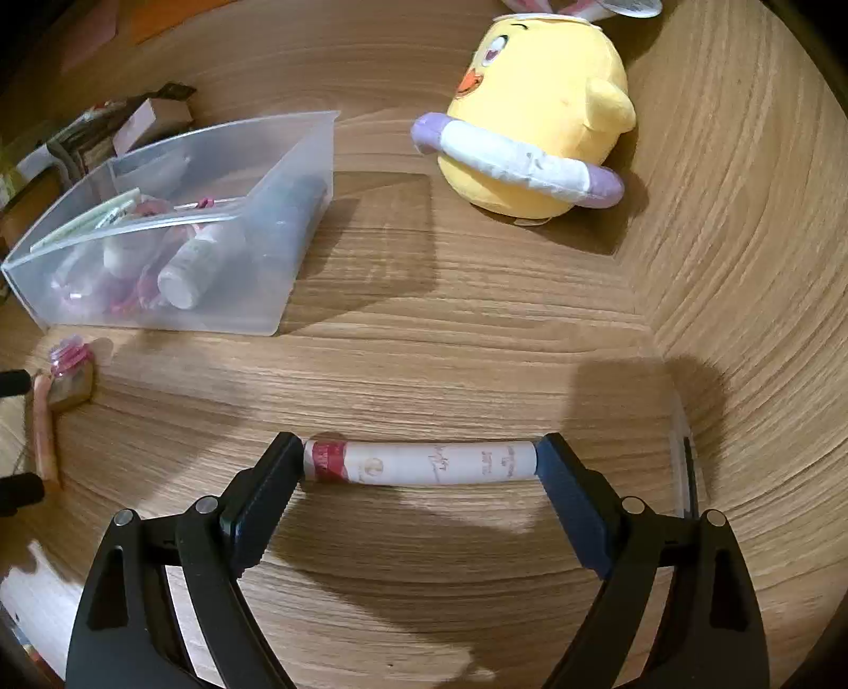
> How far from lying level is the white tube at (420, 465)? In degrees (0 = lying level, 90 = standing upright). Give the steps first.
Ends: right (536, 462); left (303, 459)
Axis, left to right (right, down, forward): x=1.00, y=0.04, z=0.08
Up: x=0.09, y=-0.62, z=-0.78
Result: 0°
